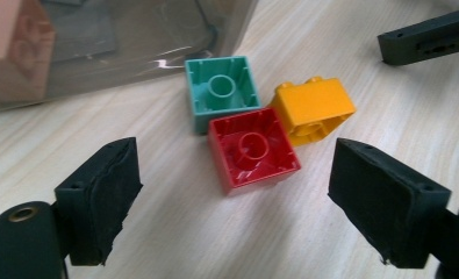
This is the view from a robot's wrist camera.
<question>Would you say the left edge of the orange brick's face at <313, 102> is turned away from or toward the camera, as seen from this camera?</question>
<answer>toward the camera</answer>
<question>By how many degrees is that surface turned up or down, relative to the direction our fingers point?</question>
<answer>40 deg up</answer>
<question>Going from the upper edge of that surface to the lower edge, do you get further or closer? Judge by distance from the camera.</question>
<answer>closer</answer>
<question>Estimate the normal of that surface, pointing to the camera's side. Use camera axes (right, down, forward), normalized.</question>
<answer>(0.13, -0.39, -0.91)</answer>
